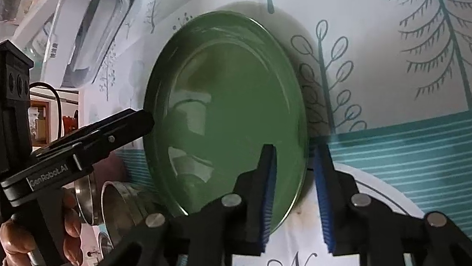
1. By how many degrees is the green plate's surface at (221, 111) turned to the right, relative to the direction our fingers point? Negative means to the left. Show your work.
Normal (right, down, forward): x=-0.65, y=0.07, z=-0.76
Fingers: x=0.21, y=-0.43, z=0.88
Result: -29
